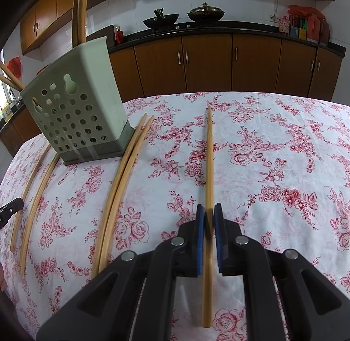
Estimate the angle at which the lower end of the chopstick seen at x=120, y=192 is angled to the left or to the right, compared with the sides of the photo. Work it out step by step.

Ends: lower x=101, y=272; upper x=152, y=115
Result: 18 deg left

